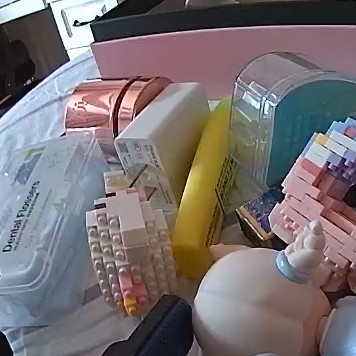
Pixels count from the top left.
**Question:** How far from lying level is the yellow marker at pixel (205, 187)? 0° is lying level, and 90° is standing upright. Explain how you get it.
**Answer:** Ends: lower (190, 280); upper (226, 96)
Axis, upper to lower (right, down, forward): [-0.20, 0.74, -0.65]
Up: [-0.31, -0.72, -0.62]
Result: 4°

